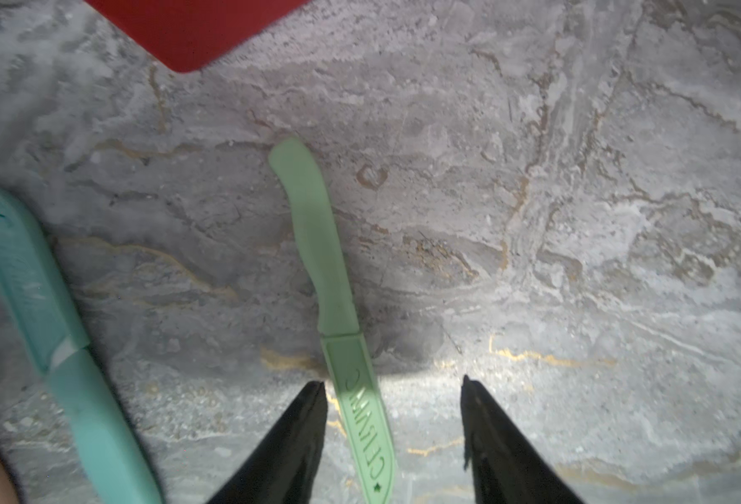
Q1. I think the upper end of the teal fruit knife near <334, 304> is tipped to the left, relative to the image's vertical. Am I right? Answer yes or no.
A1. yes

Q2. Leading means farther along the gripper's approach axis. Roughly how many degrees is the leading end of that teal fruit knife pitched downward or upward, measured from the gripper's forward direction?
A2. 64 deg up

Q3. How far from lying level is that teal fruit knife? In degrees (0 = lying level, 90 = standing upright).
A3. 1 deg

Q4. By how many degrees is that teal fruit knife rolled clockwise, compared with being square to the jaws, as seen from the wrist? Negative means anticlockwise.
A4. -16

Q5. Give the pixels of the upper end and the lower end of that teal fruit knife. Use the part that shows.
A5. <291, 138> and <385, 502>

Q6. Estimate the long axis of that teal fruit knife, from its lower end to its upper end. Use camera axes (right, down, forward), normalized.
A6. x=-0.26, y=-0.96, z=-0.04

